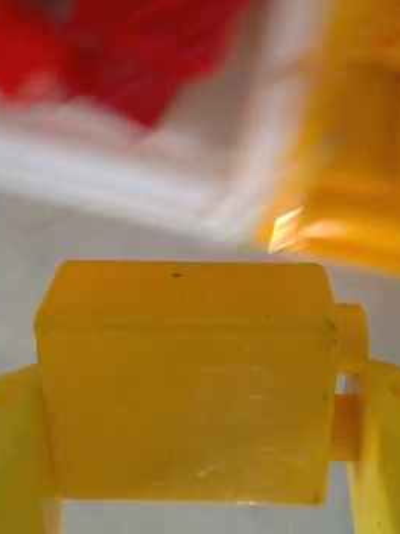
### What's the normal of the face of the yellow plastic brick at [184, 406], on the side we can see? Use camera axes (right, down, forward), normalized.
x=-0.02, y=0.51, z=-0.86

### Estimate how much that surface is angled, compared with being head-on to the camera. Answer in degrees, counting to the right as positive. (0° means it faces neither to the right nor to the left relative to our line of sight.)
-4

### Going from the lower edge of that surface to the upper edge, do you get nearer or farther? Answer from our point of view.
nearer

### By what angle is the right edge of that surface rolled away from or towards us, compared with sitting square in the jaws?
towards us by 2 deg

